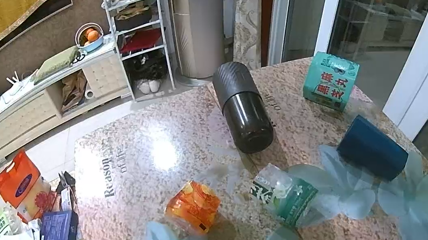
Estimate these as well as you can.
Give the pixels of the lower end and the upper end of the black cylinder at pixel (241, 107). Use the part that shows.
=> (257, 152) and (226, 62)
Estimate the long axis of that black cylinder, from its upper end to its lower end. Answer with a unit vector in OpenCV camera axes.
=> x=0.21, y=0.78, z=-0.59
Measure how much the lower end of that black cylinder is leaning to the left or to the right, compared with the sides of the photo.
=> To the right by 19 degrees.
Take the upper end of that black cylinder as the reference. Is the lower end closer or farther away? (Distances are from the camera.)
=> Closer.
